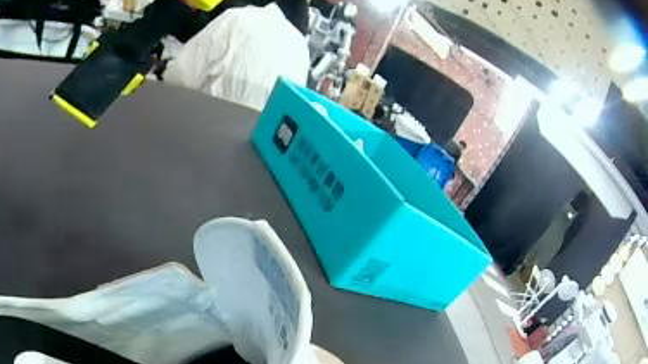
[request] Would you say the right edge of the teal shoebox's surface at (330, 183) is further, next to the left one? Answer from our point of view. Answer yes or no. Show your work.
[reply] Normal (right, down, forward): (-0.72, -0.27, -0.64)
Result: No.
